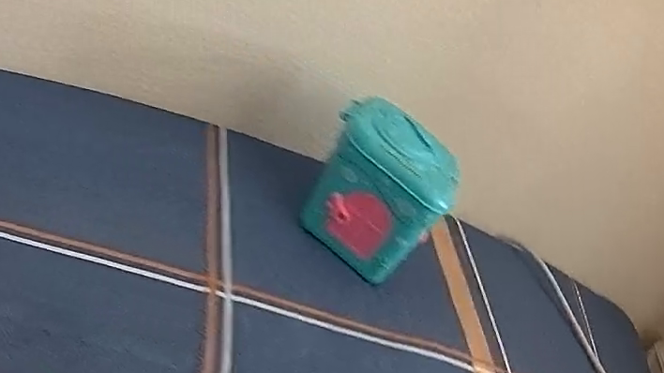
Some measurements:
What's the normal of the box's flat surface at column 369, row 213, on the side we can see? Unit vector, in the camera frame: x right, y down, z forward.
x=-0.34, y=0.46, z=-0.82

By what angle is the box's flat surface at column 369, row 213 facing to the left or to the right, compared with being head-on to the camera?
Left by 20°.

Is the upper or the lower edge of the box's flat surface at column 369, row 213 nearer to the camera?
Upper.

